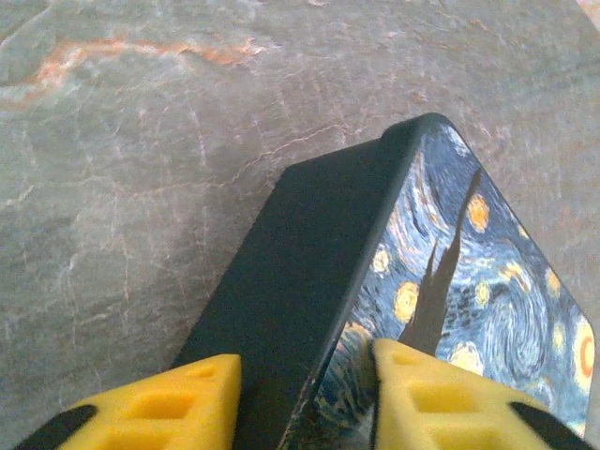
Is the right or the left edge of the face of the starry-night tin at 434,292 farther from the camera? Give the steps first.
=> Normal (right, down, forward): x=0.59, y=-0.03, z=-0.81
Result: Right
